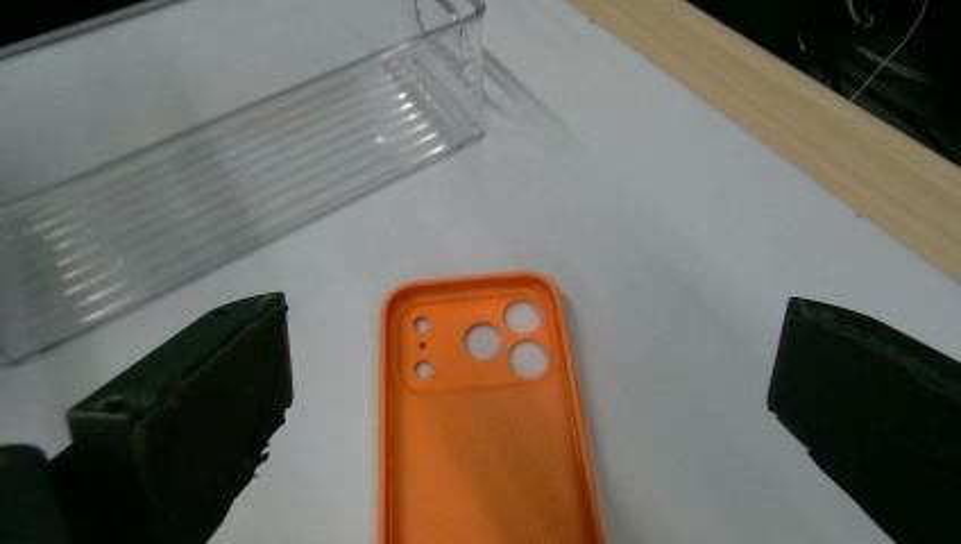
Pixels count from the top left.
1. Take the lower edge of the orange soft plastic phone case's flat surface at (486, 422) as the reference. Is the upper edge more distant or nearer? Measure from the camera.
More distant.
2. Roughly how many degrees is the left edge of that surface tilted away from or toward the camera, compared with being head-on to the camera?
Away from the camera by 3°.
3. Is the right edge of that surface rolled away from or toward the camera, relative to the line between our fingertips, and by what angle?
Toward the camera by 4°.
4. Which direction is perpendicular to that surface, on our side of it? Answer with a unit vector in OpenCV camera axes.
(-0.06, -0.52, -0.85)
